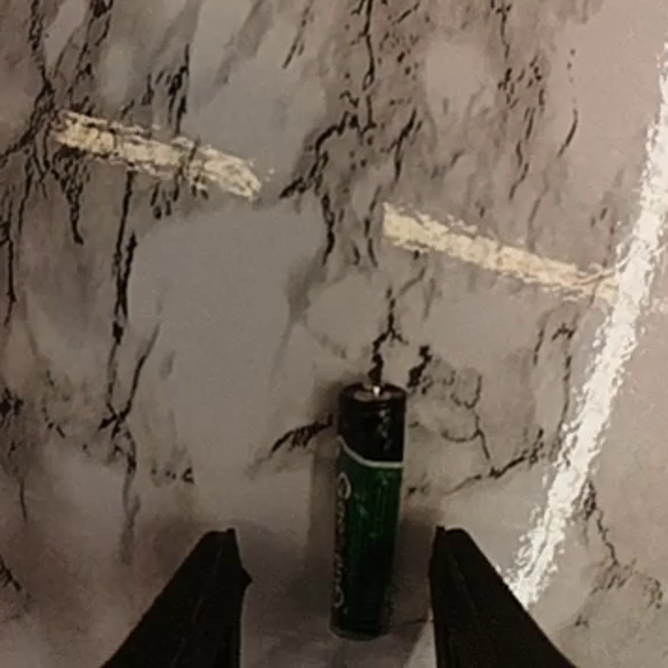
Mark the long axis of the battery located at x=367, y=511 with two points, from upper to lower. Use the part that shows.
x=373, y=384 and x=360, y=638
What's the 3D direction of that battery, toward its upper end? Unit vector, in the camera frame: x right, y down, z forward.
(0.02, -0.98, -0.18)
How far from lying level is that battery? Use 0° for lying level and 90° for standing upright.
1 deg.
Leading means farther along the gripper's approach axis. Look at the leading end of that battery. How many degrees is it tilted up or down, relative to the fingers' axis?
Up by 67 deg.
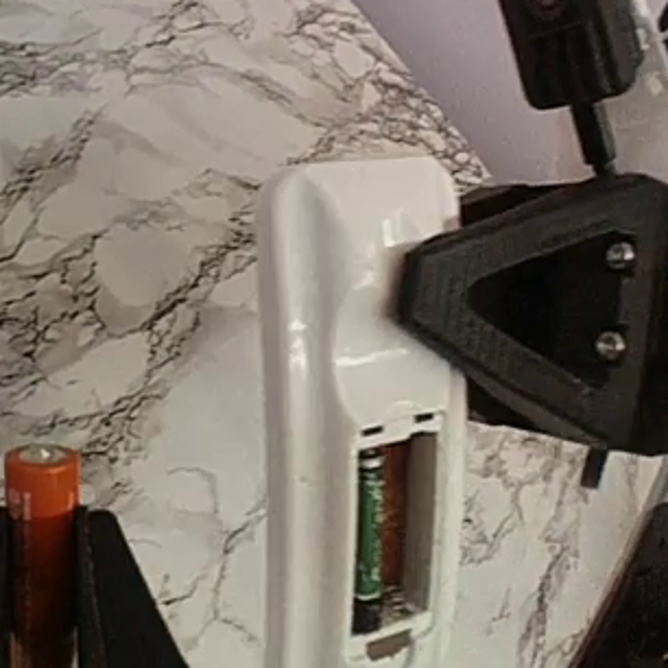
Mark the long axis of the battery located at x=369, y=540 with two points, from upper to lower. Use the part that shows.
x=371, y=449 and x=365, y=632
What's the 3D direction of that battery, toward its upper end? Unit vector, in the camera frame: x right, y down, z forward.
(-0.07, -0.99, -0.12)
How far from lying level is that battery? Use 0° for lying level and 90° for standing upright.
28 deg.
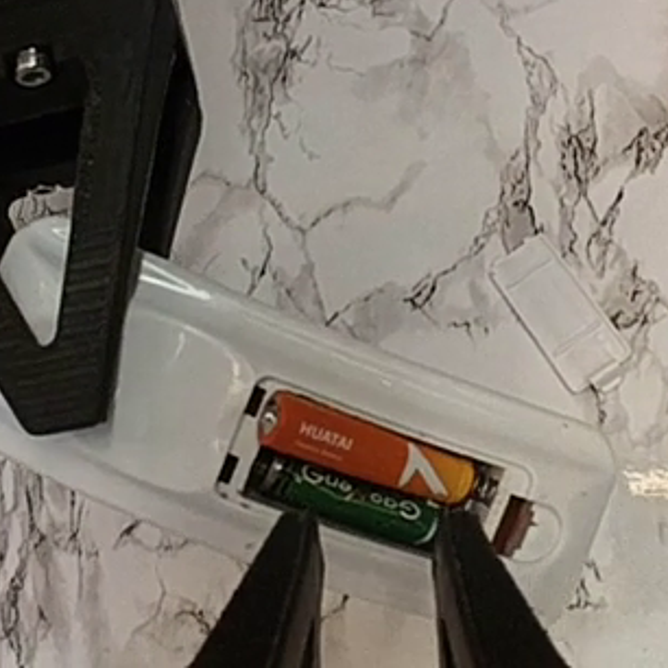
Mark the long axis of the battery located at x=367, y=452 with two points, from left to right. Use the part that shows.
x=260, y=412 and x=476, y=488
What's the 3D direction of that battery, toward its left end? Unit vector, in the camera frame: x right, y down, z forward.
(-0.91, -0.37, -0.19)
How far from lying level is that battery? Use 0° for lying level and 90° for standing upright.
38 deg.
